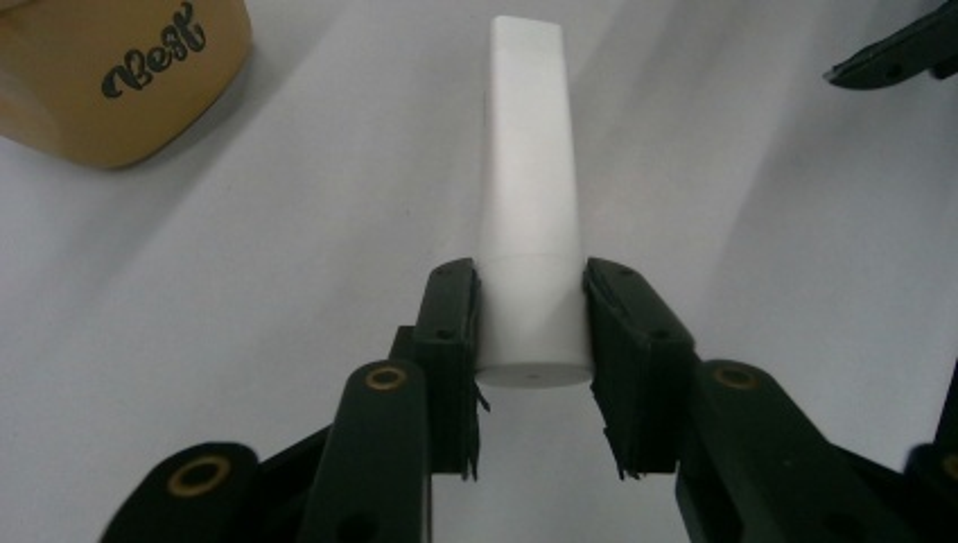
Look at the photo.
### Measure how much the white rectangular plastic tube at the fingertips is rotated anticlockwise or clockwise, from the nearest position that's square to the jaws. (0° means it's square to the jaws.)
3 deg clockwise

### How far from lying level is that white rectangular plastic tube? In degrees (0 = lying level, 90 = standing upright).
4 deg

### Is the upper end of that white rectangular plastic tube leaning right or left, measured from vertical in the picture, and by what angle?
0 deg

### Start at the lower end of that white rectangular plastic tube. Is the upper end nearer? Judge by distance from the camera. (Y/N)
N

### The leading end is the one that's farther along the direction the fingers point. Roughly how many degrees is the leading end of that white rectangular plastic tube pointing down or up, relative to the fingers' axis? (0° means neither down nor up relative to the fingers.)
53 deg up

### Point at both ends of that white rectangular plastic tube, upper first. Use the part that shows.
column 532, row 14 and column 530, row 388

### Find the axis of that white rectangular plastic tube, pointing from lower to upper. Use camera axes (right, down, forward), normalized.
[0.04, -0.94, 0.33]

